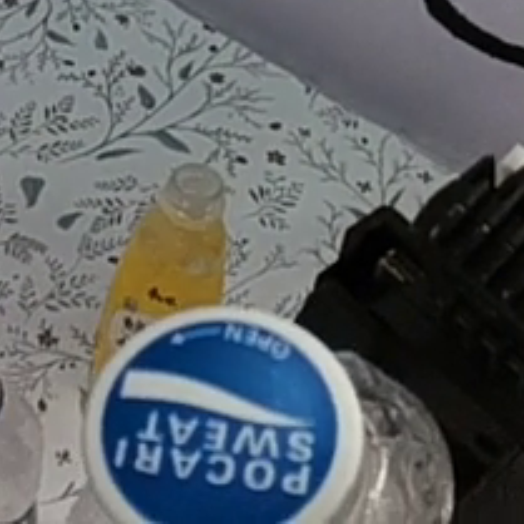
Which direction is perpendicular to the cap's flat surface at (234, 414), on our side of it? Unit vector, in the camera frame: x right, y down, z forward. x=-0.06, y=-0.37, z=-0.93
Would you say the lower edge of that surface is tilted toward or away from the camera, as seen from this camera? toward the camera
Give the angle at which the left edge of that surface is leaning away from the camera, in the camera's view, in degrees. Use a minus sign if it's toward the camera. 5
